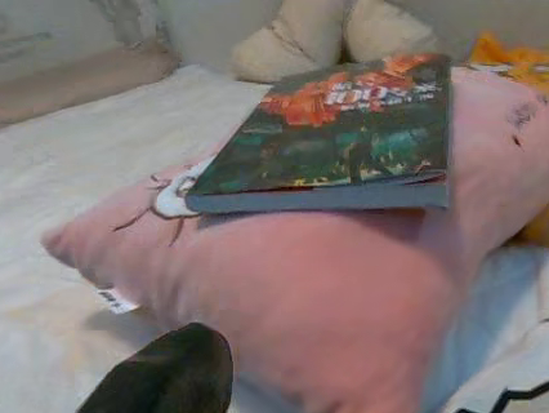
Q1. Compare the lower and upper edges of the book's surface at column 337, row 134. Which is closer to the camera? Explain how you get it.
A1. Normal (right, down, forward): x=-0.26, y=-0.85, z=-0.46
Result: lower

